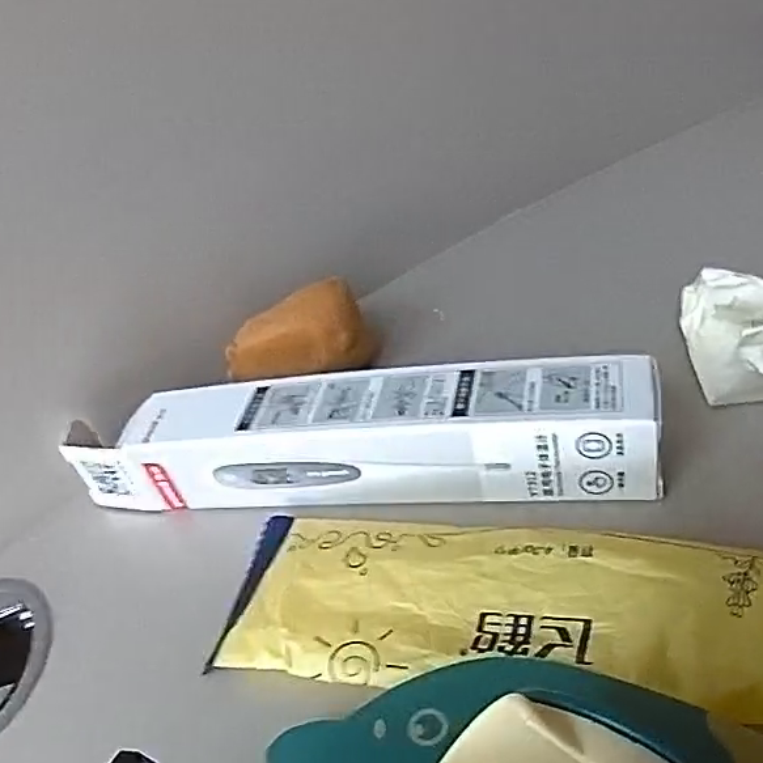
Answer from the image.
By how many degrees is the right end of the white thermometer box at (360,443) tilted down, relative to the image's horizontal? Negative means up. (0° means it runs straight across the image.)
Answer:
-4
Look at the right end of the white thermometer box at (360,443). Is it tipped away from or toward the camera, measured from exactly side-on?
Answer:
toward the camera
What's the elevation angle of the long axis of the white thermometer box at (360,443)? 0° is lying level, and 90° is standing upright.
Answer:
0 degrees
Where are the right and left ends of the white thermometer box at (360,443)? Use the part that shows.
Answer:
(662,429) and (62,469)
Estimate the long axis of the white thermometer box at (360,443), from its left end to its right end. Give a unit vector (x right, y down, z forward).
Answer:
(0.95, -0.07, -0.29)
